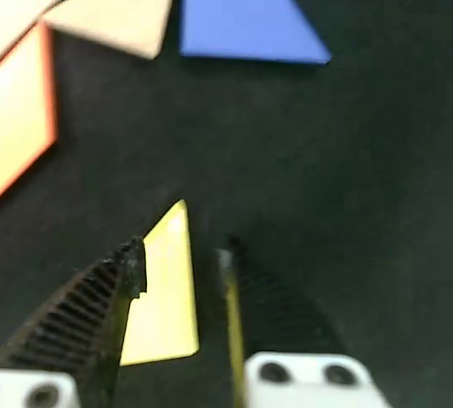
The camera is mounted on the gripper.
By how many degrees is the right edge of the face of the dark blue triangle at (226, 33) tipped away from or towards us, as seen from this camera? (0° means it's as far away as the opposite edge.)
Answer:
18 degrees away
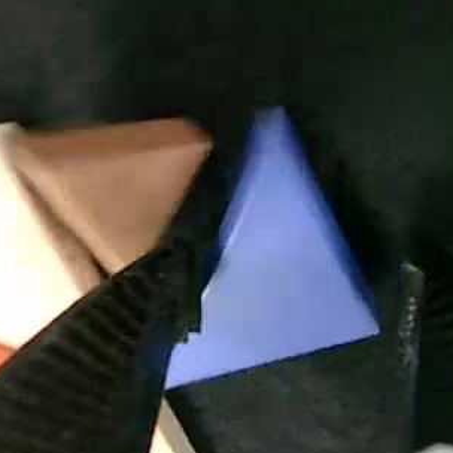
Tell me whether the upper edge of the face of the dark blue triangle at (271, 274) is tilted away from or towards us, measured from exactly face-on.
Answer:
towards
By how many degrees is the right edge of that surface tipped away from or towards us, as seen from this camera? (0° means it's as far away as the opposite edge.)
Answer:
0 degrees
